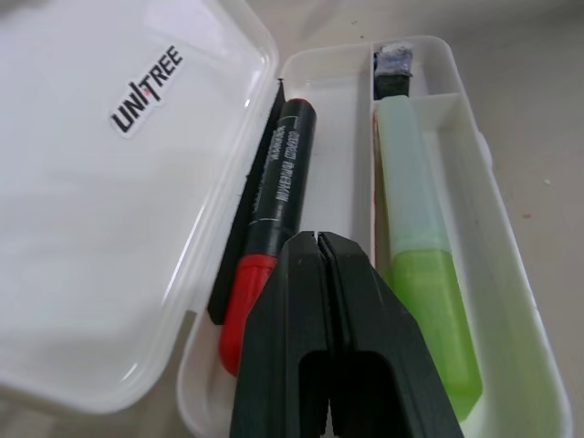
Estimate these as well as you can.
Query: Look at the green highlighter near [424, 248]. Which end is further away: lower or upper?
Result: upper
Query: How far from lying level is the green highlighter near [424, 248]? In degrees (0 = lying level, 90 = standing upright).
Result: 2°
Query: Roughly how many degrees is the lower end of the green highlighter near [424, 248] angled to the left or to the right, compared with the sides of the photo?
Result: 13° right
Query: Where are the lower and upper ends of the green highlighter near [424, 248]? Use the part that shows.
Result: [463, 420] and [387, 96]
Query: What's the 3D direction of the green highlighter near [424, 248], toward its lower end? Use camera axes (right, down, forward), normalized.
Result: (-0.06, 0.73, -0.68)
